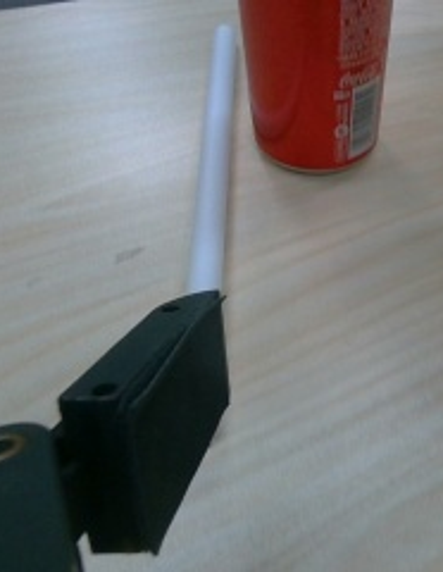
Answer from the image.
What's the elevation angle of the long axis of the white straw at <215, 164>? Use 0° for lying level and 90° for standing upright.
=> 1°.
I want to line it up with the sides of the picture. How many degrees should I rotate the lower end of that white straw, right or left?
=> Turn it 5° right.
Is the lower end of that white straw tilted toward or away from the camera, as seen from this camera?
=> Toward.
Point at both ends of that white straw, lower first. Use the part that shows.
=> <205, 293> and <227, 24>
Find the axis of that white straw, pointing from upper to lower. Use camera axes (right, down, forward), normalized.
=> [-0.05, 0.81, -0.58]
